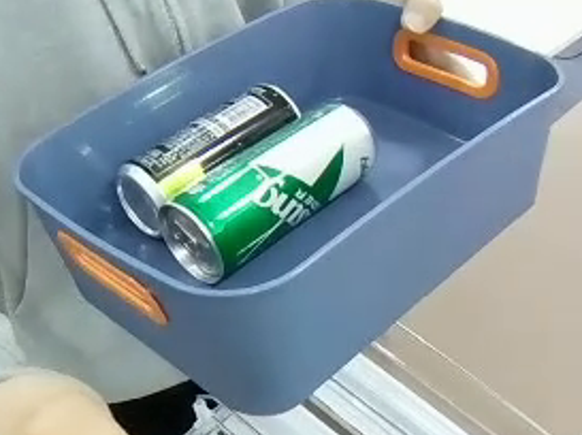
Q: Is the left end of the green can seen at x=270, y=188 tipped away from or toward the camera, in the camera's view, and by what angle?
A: Toward by 32°.
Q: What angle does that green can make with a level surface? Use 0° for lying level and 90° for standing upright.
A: 3°.
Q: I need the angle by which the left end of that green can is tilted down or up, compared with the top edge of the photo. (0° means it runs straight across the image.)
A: Down by 35°.
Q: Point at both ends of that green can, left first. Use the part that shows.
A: x=175, y=256 and x=367, y=122
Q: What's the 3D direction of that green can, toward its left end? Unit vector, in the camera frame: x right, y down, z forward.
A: (-0.69, 0.52, -0.51)
